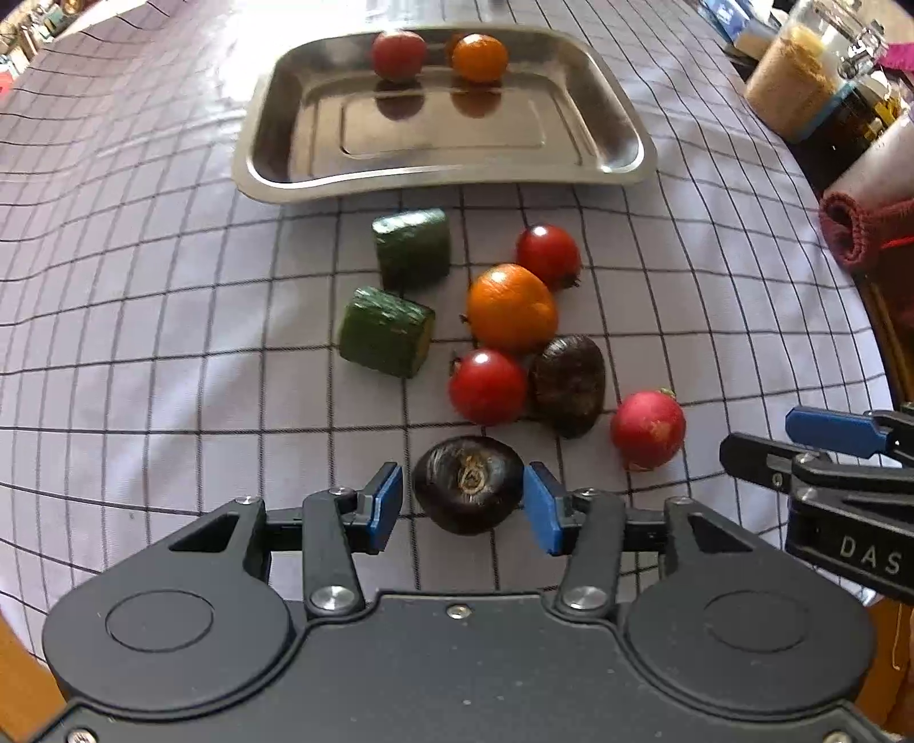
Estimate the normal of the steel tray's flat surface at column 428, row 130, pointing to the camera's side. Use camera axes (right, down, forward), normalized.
[0.08, -0.28, -0.96]

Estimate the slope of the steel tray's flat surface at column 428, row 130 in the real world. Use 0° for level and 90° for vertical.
1°

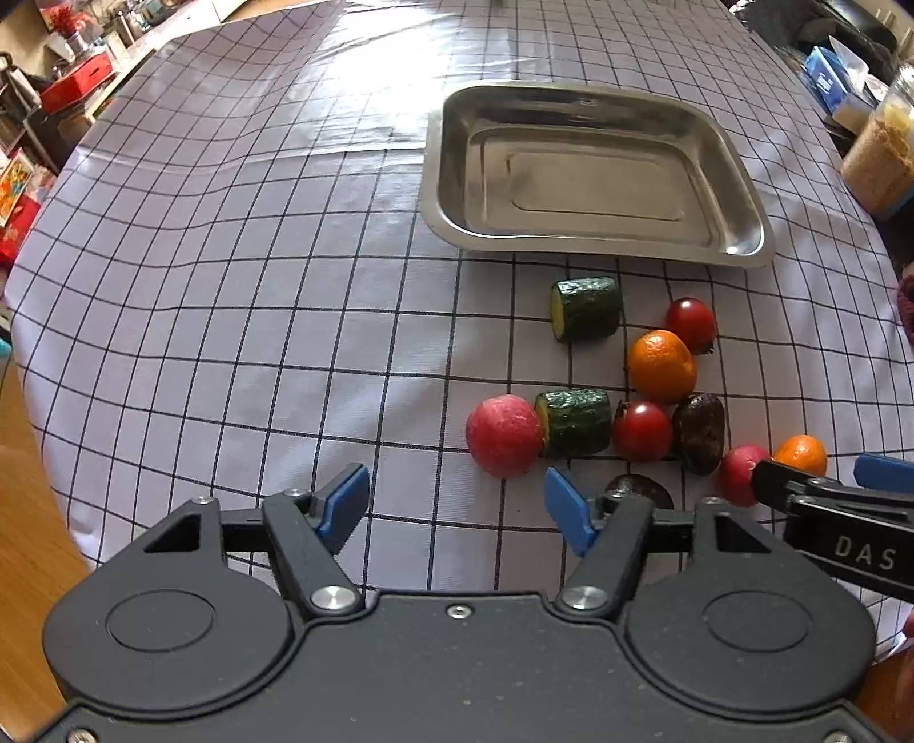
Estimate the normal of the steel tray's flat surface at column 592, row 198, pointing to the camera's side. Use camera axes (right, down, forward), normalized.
[-0.05, -0.32, -0.95]

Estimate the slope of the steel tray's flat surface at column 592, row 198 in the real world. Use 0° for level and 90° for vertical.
1°

